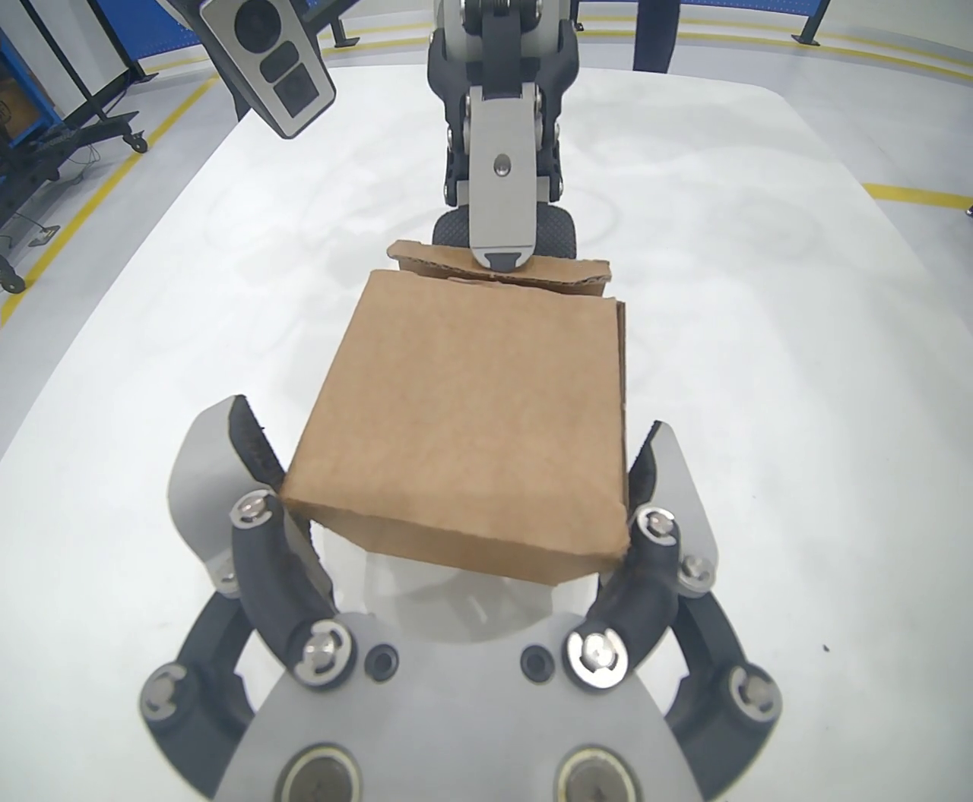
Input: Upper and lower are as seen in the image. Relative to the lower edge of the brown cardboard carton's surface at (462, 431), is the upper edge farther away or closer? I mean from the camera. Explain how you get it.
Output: Normal (right, down, forward): x=0.04, y=-0.53, z=-0.85
Result: farther away
